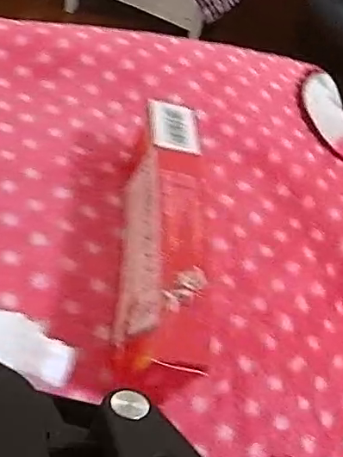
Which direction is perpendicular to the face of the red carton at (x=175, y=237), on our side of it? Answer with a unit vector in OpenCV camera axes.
[0.35, -0.61, -0.71]
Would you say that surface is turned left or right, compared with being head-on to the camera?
Right.
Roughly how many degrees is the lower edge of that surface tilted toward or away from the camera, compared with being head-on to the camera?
40 deg toward the camera.
